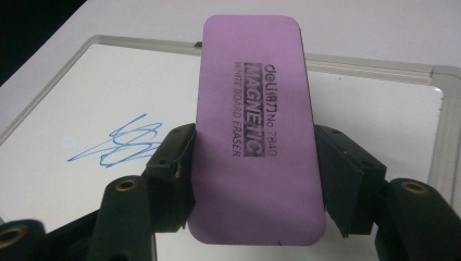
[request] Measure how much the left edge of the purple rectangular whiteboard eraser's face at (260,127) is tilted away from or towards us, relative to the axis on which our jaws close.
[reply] 3° away from us
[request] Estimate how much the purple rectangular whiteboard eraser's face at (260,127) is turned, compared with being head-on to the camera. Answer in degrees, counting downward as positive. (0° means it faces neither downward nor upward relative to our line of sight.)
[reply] -21
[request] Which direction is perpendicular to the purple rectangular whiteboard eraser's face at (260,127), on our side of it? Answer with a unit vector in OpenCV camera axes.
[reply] (-0.04, -0.34, -0.94)
